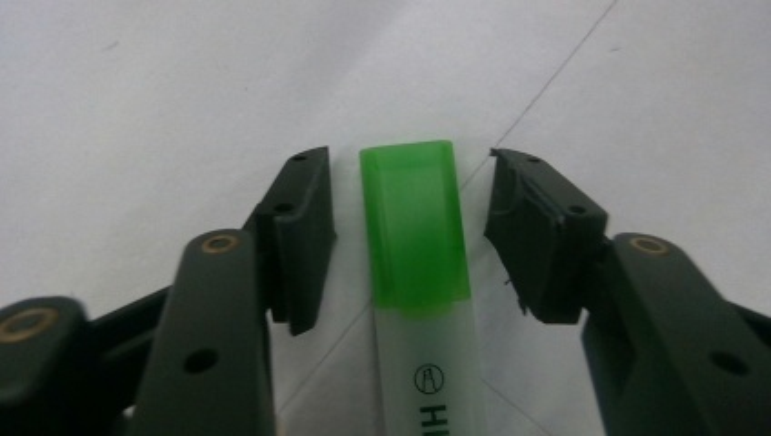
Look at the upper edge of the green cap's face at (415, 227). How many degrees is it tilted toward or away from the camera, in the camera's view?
2 deg away
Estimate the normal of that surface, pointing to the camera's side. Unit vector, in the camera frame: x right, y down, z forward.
[0.01, -0.05, -1.00]
